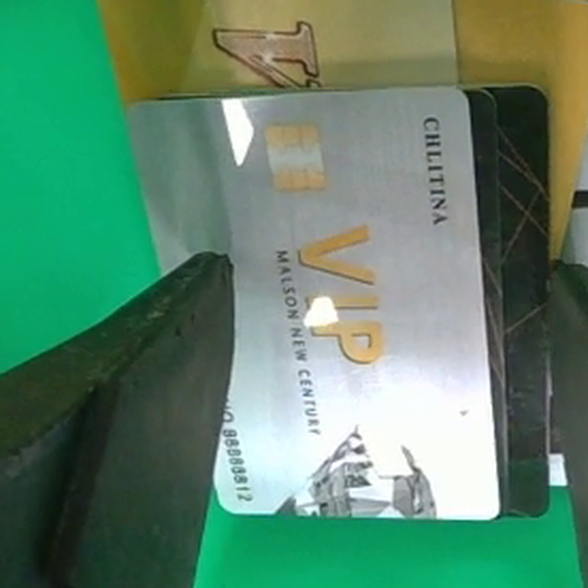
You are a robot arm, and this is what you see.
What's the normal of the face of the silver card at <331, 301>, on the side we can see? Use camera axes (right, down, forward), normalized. (-0.25, 0.50, -0.83)
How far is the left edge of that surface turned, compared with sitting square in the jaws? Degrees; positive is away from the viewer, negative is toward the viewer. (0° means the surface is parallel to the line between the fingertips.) 9
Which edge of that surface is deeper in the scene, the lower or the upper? The lower edge.
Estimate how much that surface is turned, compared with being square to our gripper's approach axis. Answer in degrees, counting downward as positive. -27
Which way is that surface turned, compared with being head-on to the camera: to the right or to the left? To the left.
